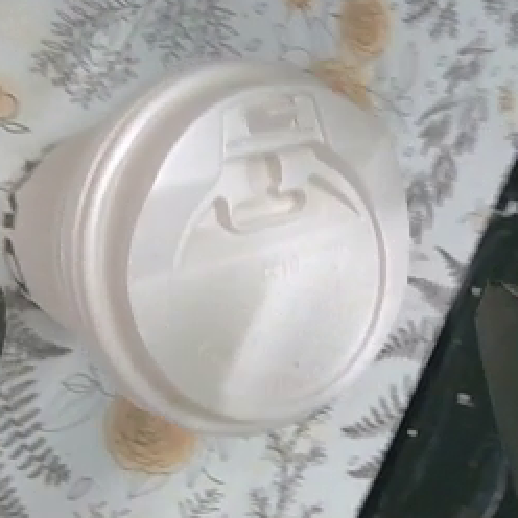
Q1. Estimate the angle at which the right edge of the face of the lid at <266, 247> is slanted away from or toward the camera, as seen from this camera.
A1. away from the camera by 34°

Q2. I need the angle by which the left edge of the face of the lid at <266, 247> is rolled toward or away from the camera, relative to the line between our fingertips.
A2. toward the camera by 33°

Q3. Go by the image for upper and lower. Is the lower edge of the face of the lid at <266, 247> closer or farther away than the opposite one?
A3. farther away

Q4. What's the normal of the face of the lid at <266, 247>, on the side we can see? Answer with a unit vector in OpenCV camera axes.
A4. x=0.55, y=0.14, z=-0.83

